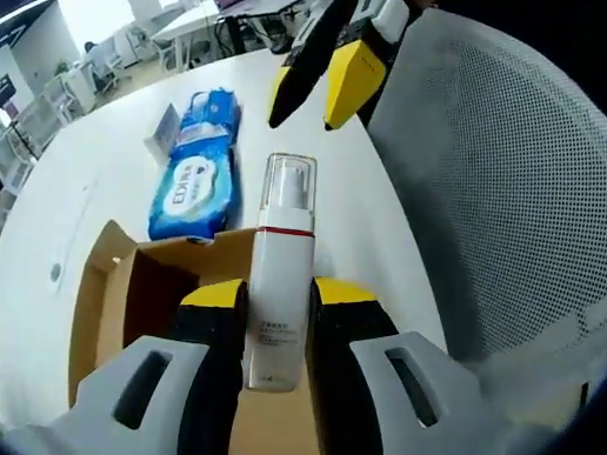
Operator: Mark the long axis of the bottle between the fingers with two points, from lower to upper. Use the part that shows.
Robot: [269, 392] and [293, 154]
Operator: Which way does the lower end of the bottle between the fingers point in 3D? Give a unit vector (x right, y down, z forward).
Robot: x=-0.06, y=0.97, z=-0.25
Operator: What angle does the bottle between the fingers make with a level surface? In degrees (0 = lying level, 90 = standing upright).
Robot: 14°
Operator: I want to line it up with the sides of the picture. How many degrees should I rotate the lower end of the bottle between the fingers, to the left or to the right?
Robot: turn it 6° right
